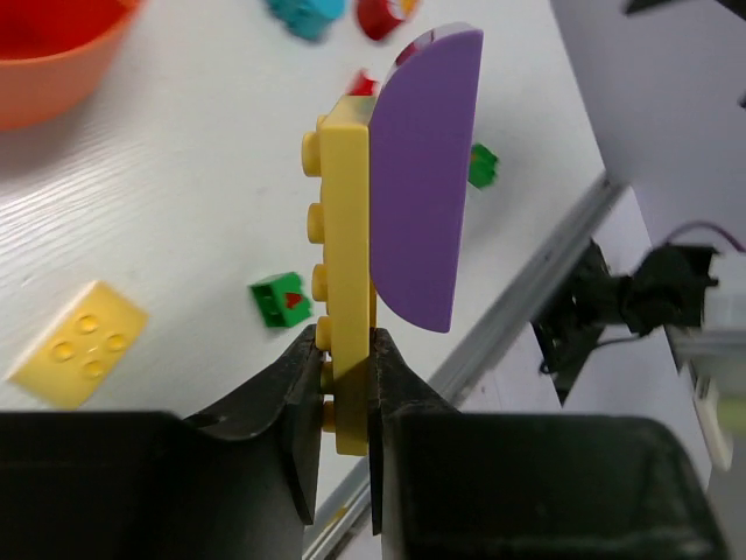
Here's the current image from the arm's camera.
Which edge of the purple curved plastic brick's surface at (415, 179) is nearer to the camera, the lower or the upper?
upper
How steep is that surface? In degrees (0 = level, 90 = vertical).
53°
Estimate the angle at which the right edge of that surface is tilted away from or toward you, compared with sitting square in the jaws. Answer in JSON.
{"direction": "toward", "degrees": 2}
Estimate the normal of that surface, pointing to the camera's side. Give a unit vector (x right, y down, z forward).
[-0.03, 0.48, -0.88]
